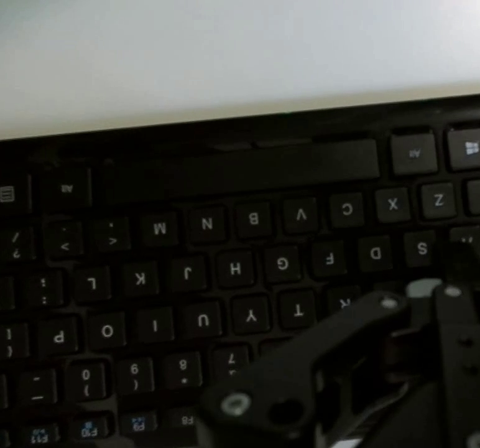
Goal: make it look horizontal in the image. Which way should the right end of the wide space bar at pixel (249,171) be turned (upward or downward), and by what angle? Turn it 6 deg down.
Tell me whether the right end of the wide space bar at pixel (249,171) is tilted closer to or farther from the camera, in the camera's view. Closer.
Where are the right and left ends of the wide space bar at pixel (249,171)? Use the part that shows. (377,157) and (103,188)
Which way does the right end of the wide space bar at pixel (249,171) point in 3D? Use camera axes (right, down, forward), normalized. [0.96, -0.12, -0.25]
